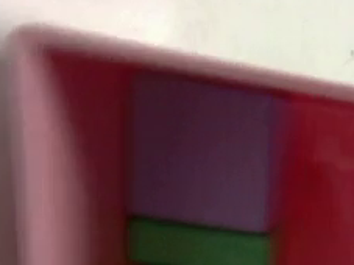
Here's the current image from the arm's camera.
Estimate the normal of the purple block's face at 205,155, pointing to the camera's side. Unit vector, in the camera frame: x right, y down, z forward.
[-0.32, 0.01, -0.95]
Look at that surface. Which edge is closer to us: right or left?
right
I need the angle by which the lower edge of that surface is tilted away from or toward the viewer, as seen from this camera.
2 degrees away
